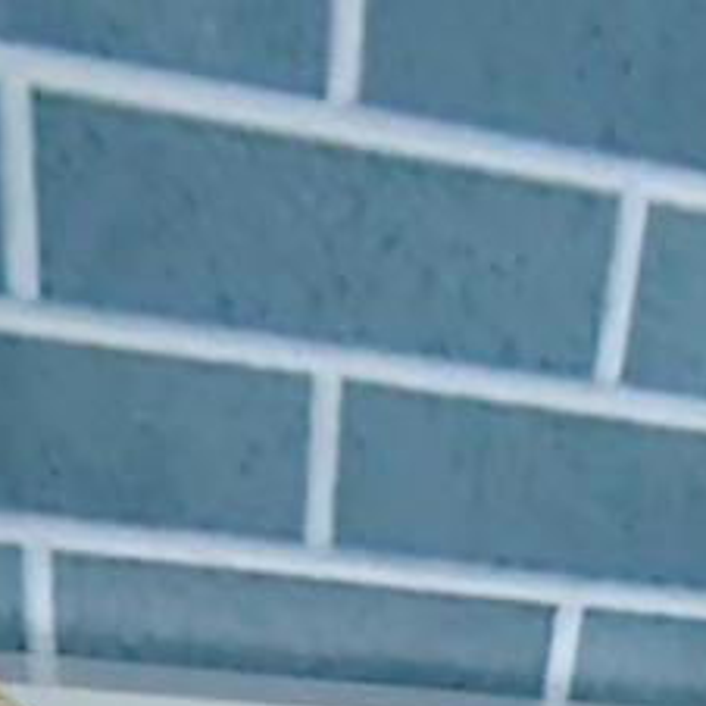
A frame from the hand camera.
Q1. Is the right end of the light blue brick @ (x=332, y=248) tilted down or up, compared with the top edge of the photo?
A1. Down.

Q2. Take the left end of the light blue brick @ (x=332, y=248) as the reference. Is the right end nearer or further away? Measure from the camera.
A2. Further away.

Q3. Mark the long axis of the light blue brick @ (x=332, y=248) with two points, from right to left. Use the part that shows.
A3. (x=610, y=298) and (x=35, y=194)

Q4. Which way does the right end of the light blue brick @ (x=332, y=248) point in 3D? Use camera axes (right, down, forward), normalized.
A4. [0.98, 0.07, 0.18]

